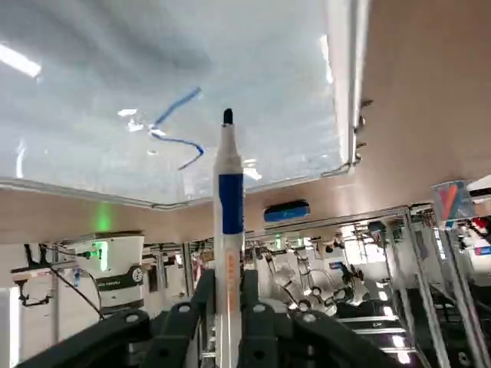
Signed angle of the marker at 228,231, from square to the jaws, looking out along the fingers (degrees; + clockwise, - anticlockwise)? 0
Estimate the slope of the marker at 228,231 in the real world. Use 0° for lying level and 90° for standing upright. 76 degrees.
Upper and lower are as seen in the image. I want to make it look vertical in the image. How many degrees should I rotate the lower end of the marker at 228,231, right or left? 0 degrees.
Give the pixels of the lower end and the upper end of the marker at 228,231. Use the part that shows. 228,367 and 228,109
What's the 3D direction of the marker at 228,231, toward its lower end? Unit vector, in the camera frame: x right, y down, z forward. (0.00, 1.00, 0.00)
